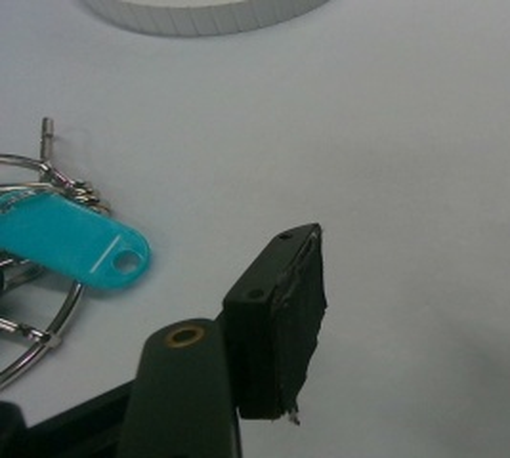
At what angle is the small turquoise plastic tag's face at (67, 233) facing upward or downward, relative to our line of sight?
Upward by 18°
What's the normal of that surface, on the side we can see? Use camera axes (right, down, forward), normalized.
x=0.03, y=-0.30, z=-0.95
